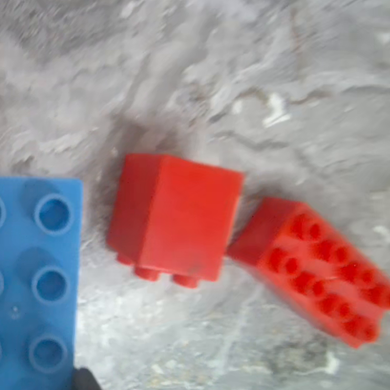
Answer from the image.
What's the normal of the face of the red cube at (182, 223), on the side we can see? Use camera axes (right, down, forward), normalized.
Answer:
x=0.53, y=0.13, z=-0.84
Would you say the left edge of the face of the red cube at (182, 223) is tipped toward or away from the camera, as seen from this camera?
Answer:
toward the camera
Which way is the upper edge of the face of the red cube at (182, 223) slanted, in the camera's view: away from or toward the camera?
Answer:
toward the camera
